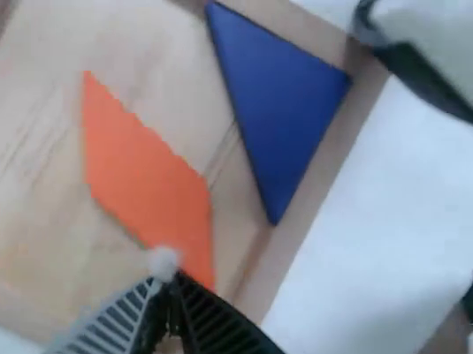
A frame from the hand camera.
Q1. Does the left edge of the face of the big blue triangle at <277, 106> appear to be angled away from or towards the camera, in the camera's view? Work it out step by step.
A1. Normal (right, down, forward): x=0.12, y=0.00, z=-0.99
Result: Towards

